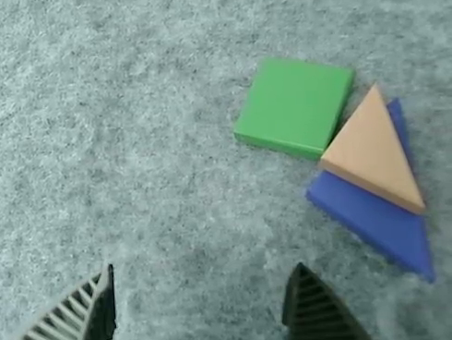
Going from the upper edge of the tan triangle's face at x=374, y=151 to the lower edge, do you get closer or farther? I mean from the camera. Closer.
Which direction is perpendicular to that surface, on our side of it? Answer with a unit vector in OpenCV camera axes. (-0.13, -0.41, -0.90)
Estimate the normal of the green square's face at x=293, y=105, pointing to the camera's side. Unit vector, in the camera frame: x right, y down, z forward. (-0.13, -0.38, -0.91)
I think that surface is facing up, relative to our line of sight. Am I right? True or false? True.
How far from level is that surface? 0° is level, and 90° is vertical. 2°.
